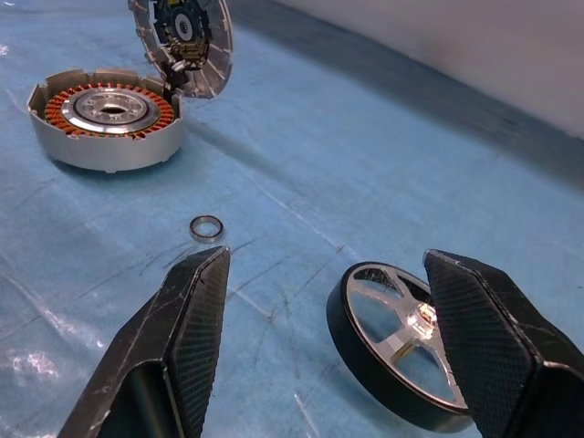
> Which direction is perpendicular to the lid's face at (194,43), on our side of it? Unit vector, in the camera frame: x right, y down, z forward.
(-0.41, 0.42, -0.81)
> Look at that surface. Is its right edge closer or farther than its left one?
closer
